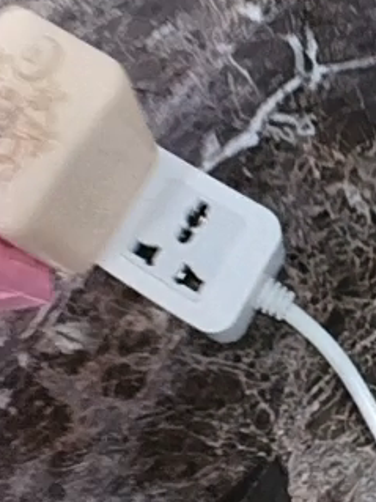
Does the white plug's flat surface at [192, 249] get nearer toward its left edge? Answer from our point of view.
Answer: Nope
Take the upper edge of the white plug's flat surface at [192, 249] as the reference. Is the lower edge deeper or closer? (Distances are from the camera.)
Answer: Closer
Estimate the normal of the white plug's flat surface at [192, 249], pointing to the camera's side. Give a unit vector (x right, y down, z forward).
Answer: x=-0.19, y=-0.24, z=-0.95
